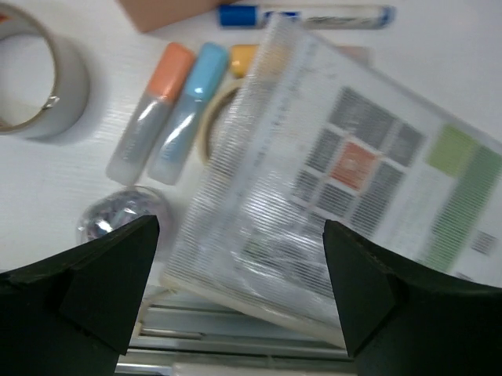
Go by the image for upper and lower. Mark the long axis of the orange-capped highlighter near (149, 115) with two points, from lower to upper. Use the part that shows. (117, 181) and (183, 46)
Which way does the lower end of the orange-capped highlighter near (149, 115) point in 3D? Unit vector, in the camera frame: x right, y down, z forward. (-0.48, 0.86, 0.14)
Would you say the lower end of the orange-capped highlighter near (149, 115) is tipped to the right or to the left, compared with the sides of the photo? Left.
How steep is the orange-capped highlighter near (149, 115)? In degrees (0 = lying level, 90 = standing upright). 6 degrees.
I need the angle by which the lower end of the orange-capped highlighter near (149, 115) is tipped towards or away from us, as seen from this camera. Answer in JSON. {"direction": "away", "degrees": 5}
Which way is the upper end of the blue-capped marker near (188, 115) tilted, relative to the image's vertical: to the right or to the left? Right.
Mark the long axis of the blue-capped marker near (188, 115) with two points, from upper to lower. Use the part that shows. (219, 45) and (159, 181)
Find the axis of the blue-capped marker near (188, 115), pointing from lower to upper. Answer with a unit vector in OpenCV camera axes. (0.44, -0.89, -0.15)
